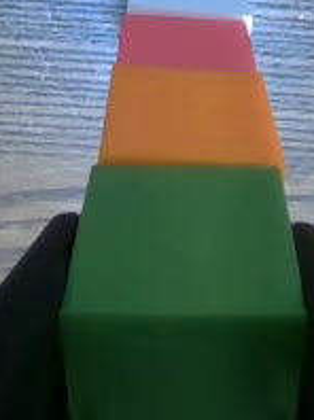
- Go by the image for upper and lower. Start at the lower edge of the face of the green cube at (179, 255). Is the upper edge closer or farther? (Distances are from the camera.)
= farther
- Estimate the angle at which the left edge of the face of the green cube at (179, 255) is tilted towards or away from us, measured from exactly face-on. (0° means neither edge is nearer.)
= 3 deg towards
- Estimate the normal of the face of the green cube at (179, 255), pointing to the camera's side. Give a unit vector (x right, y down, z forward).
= [0.02, -0.72, -0.70]
